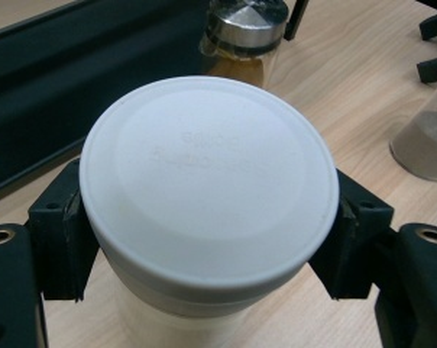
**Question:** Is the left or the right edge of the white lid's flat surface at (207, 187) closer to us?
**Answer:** the left edge

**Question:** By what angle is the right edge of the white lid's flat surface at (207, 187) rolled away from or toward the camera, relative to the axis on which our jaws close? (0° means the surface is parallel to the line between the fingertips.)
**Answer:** away from the camera by 2 deg

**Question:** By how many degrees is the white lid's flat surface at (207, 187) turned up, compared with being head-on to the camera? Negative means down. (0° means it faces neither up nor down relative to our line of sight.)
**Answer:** 31

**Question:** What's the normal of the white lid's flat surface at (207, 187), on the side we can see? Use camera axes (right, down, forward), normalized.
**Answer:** x=0.16, y=-0.54, z=-0.83

